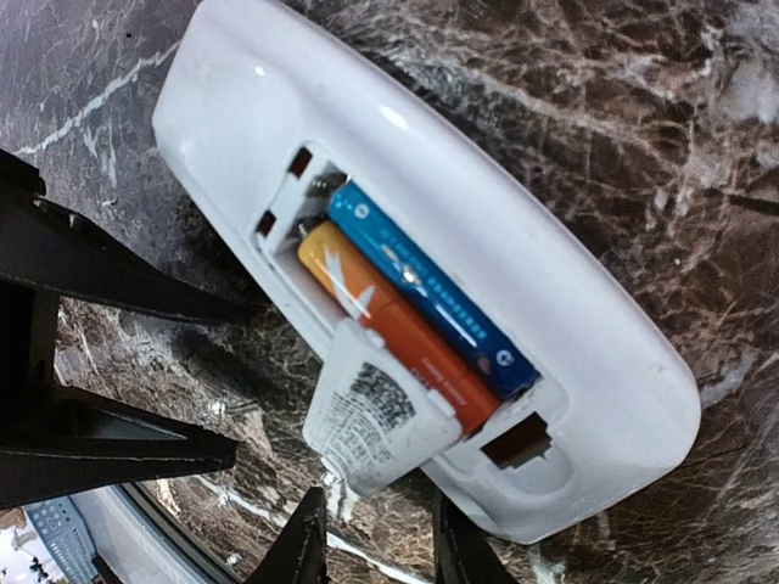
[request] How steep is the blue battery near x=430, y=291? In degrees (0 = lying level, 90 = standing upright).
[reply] 0°
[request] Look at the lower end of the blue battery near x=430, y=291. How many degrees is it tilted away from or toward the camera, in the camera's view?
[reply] Toward by 8°
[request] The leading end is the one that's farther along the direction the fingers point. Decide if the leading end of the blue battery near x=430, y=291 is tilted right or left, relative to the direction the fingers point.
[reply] Left
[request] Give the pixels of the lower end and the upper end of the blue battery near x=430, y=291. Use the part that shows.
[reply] x=525, y=390 and x=334, y=194
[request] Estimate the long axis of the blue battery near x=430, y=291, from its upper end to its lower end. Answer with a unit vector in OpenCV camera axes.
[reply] x=0.68, y=0.71, z=-0.19
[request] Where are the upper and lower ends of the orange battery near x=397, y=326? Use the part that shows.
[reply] x=307, y=234 and x=488, y=417
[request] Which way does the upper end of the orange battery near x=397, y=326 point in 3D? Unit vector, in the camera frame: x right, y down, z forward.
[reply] x=-0.68, y=-0.67, z=0.28
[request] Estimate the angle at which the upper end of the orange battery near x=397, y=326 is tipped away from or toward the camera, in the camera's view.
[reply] Away by 13°
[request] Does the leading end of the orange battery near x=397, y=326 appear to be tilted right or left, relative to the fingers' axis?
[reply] Left
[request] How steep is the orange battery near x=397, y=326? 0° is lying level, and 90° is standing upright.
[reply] 4°
